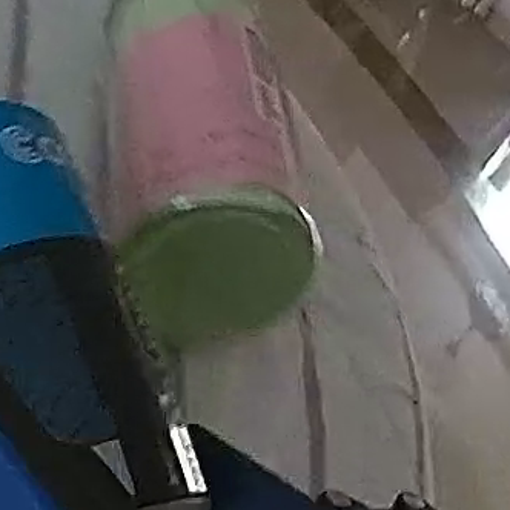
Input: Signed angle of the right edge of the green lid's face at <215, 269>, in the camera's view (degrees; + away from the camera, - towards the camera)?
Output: 9
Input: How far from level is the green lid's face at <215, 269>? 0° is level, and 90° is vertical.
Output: 90°.
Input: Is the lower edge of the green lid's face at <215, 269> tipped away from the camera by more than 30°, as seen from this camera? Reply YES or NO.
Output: YES
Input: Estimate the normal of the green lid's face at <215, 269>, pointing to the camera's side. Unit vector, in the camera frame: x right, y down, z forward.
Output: x=0.14, y=0.72, z=-0.68
